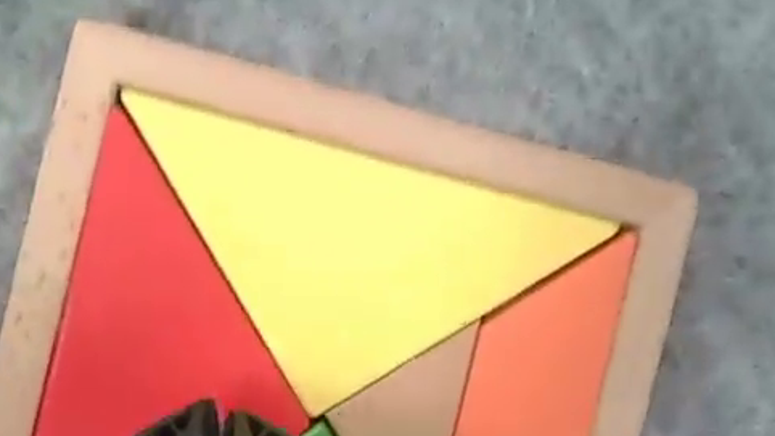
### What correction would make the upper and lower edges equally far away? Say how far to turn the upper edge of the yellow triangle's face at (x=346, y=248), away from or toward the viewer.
turn it toward the viewer by 3 deg

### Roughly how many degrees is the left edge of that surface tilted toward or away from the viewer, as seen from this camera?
toward by 9 deg

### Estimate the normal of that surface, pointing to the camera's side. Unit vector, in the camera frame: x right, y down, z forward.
x=0.22, y=-0.10, z=-0.97

